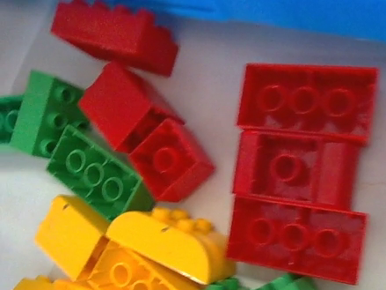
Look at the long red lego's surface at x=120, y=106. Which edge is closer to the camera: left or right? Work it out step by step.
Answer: Normal (right, down, forward): x=-0.52, y=-0.20, z=-0.83
Result: The right edge
